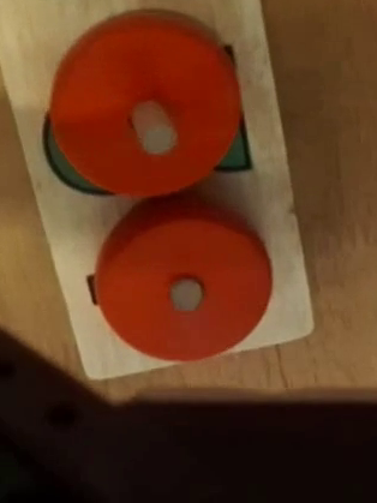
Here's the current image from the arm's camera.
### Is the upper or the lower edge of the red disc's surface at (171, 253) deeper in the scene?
Lower.

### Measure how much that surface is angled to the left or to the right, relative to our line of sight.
Right by 5°.

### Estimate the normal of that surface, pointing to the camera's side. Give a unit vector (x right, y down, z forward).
(0.10, 0.50, -0.86)

